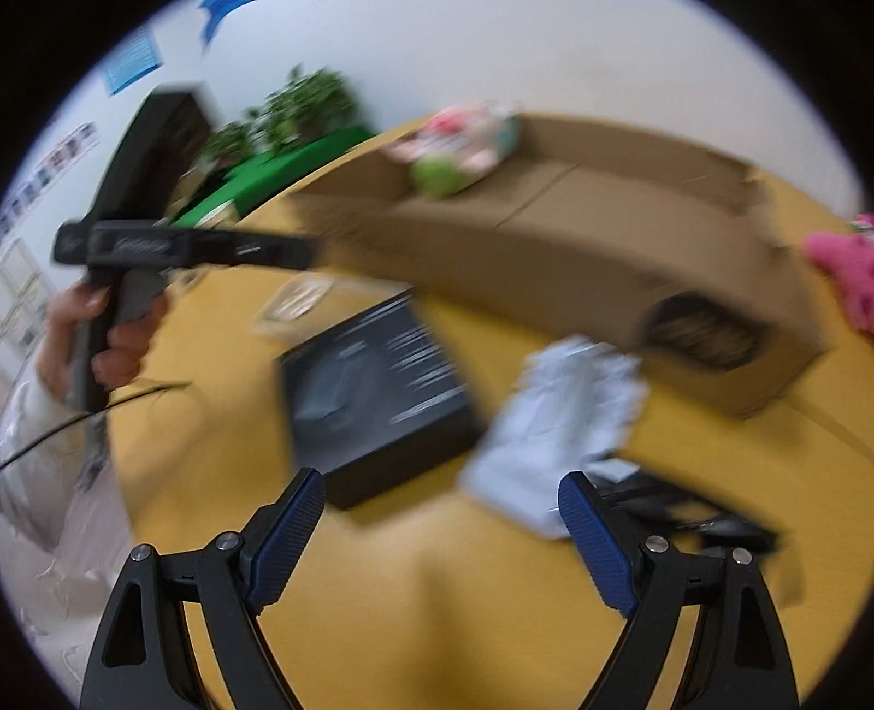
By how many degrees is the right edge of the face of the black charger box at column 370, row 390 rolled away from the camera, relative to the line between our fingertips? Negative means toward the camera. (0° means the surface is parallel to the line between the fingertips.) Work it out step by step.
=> Normal (right, down, forward): x=-0.20, y=-0.62, z=-0.76
Line between the fingertips: x=1.00, y=0.00, z=0.00
Result: -12
